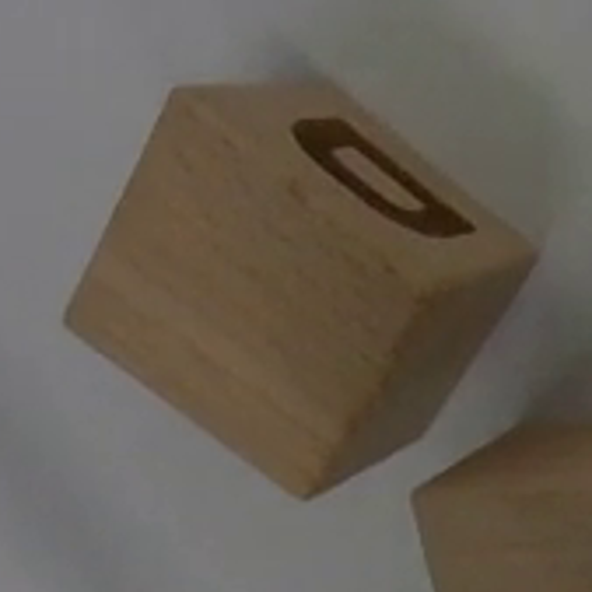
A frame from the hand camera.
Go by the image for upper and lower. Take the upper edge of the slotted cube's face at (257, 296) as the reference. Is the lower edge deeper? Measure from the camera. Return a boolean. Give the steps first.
Normal (right, down, forward): [-0.48, 0.17, -0.86]
Result: true
